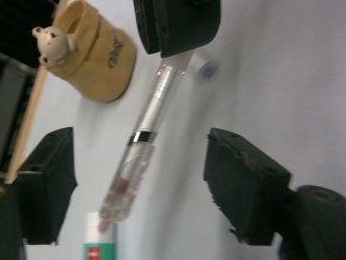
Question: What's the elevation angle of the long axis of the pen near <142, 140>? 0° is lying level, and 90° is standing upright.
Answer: 13°.

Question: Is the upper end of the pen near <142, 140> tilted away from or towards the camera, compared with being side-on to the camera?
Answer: Towards.

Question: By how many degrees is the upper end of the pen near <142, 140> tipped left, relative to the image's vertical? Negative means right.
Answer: -21

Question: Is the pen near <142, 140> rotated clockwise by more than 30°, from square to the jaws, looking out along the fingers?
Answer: No.

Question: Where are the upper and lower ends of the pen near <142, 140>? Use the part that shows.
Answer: <178, 46> and <107, 233>

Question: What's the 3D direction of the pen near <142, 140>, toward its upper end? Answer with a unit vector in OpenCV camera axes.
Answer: [0.37, -0.91, -0.17]

